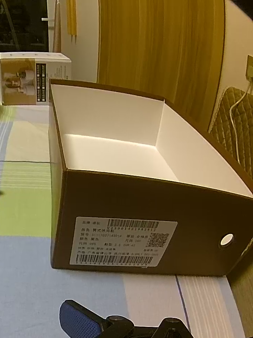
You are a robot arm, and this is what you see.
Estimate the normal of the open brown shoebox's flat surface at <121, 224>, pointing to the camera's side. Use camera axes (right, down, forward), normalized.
[0.25, 0.50, -0.83]
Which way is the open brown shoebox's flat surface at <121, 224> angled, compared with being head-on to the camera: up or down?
Down.
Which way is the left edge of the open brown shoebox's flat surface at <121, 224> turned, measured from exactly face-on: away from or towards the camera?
Towards.
